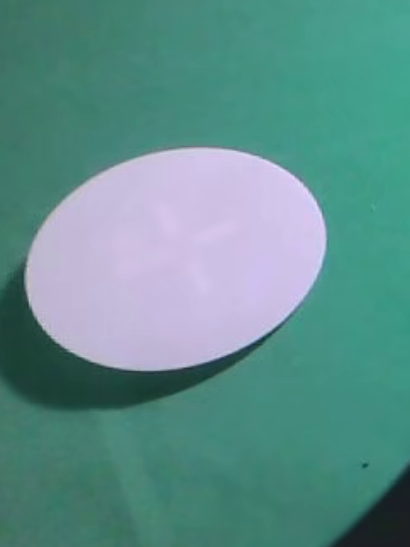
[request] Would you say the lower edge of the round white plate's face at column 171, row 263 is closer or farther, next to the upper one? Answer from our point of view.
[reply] Closer
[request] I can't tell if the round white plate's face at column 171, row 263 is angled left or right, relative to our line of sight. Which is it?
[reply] Left
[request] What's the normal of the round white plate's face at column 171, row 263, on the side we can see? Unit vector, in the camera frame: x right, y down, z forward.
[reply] [-0.21, -0.59, -0.78]
